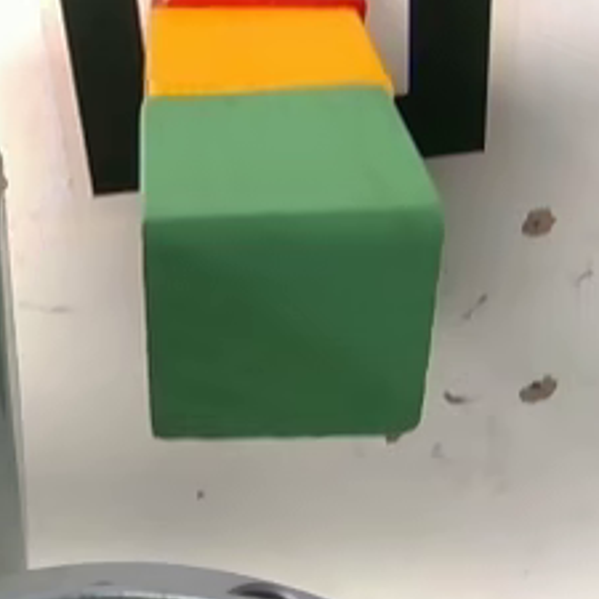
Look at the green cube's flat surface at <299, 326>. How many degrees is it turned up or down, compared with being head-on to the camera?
33 degrees down
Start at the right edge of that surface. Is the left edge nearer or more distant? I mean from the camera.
nearer
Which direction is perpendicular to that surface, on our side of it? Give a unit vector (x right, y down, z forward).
(0.14, 0.52, -0.84)
